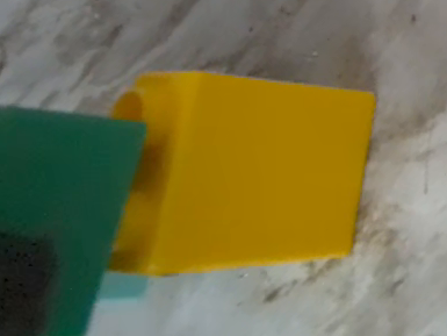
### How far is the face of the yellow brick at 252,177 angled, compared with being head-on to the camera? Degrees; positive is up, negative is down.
-5

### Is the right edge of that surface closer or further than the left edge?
further

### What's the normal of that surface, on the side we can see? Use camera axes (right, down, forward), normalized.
[0.57, 0.07, -0.82]

